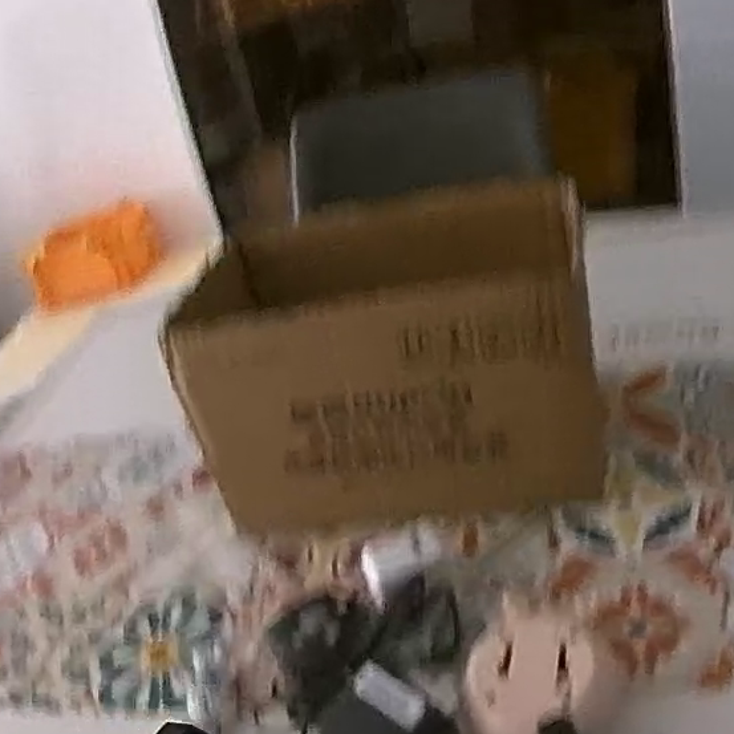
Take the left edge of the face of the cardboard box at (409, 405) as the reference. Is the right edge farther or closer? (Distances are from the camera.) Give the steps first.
Normal (right, down, forward): x=-0.21, y=0.54, z=-0.82
Result: Closer
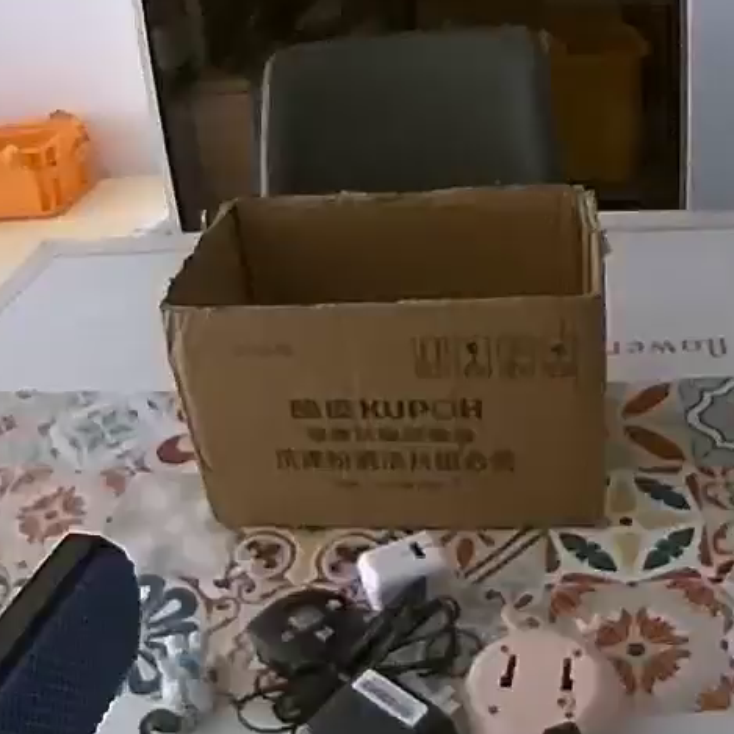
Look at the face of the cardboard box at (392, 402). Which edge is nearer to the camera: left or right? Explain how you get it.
Normal (right, down, forward): x=-0.19, y=0.55, z=-0.81
Result: The right edge
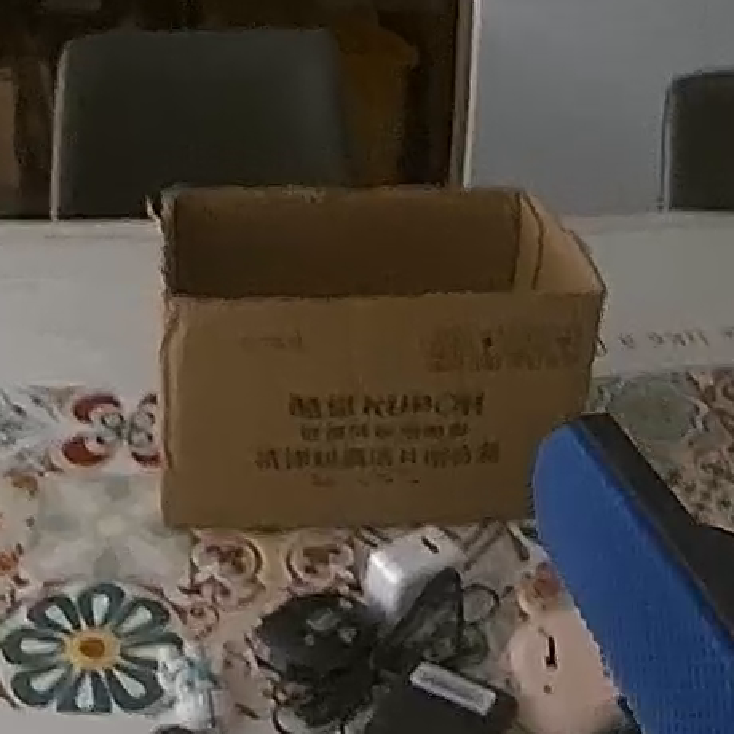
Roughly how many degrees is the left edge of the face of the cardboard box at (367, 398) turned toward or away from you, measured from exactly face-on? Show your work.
Normal (right, down, forward): x=0.11, y=0.54, z=-0.84
Result: 7° toward me
